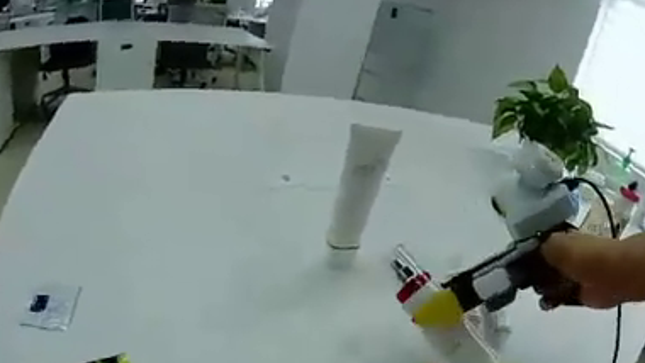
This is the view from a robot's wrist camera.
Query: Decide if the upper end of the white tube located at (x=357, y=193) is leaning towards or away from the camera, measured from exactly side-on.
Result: Towards
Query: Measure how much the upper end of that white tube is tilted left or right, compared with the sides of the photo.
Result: 17 deg right
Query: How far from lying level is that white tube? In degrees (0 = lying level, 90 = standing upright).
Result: 87 deg
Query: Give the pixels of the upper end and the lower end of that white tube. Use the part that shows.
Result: (x=377, y=124) and (x=336, y=261)
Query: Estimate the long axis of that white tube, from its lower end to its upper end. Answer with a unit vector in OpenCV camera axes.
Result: (0.22, -0.89, -0.39)
